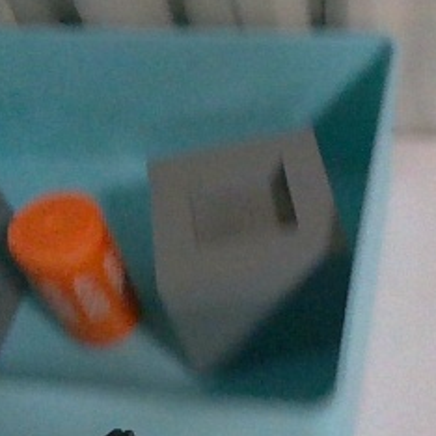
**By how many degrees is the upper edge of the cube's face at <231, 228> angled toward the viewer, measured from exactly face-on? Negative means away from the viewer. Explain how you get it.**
Normal (right, down, forward): x=-0.16, y=-0.72, z=-0.67
Result: -46

